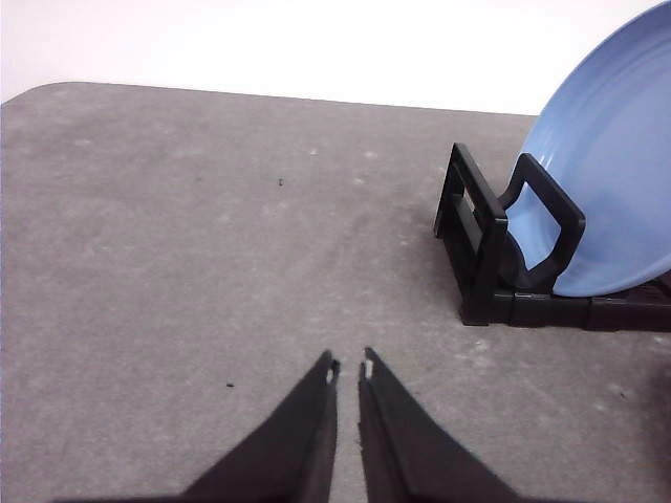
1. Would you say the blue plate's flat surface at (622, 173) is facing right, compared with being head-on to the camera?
No
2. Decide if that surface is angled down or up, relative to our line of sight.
Up
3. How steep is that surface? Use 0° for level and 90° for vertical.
71°
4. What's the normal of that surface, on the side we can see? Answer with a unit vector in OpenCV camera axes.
[-0.92, -0.31, -0.23]
